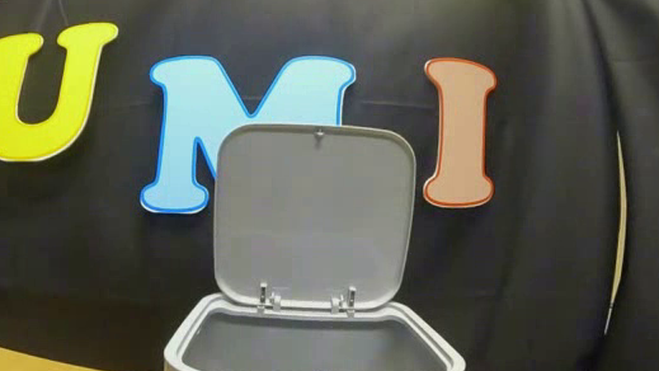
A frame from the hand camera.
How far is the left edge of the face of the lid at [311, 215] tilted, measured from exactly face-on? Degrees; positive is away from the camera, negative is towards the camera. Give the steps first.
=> Normal (right, down, forward): (0.11, 0.15, -0.98)
Result: -4
